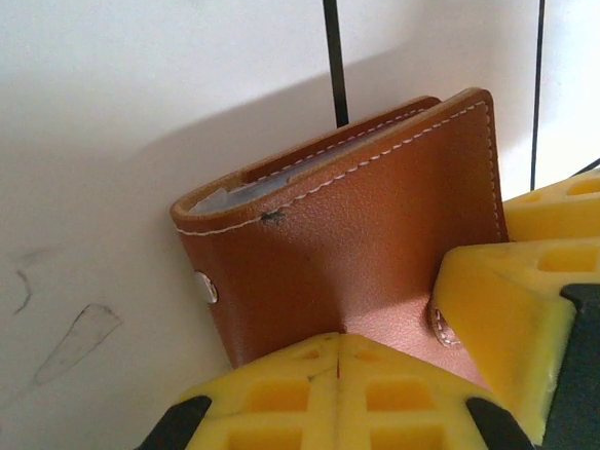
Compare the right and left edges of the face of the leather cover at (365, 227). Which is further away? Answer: The right edge
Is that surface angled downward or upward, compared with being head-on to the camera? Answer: Downward
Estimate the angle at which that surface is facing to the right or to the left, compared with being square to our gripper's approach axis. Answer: To the right by 33 degrees
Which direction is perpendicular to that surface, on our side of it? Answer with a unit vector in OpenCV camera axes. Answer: (0.48, 0.30, -0.83)
